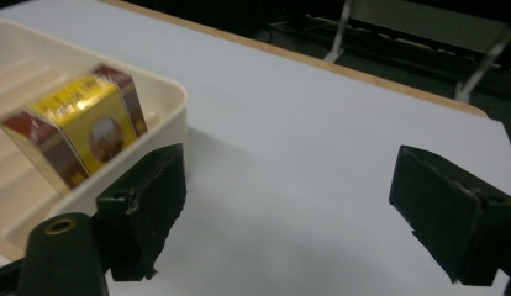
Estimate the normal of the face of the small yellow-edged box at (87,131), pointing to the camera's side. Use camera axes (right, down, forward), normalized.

[0.89, 0.38, -0.25]

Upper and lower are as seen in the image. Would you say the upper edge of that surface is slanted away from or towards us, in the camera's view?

Towards

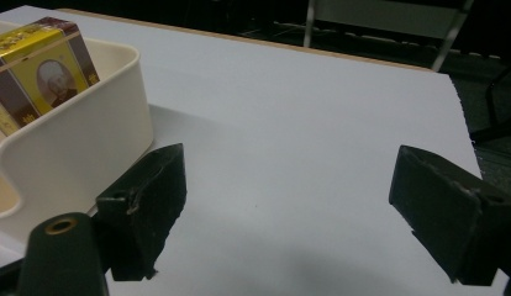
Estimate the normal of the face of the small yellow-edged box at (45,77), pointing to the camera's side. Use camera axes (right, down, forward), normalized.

[0.94, 0.28, -0.21]

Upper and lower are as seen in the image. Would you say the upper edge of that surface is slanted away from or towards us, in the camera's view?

Towards

